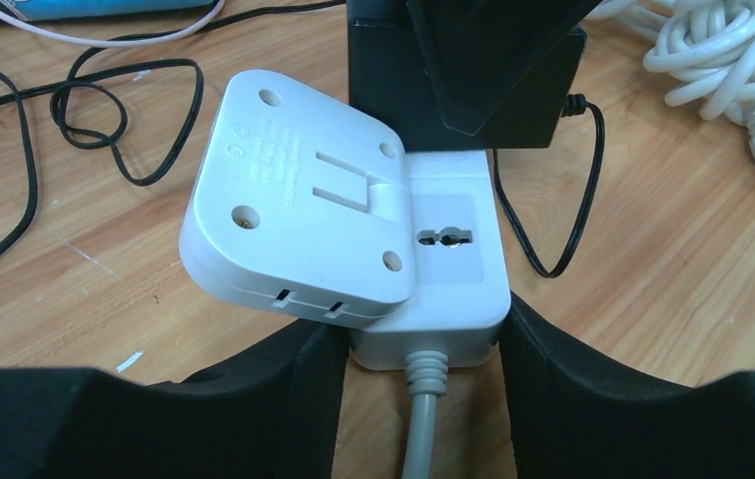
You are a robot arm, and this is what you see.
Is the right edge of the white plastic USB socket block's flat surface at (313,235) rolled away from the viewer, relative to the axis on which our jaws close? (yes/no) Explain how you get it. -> Normal (right, down, forward): x=0.51, y=-0.50, z=-0.70
Line between the fingertips: x=0.99, y=0.02, z=-0.13
Result: yes
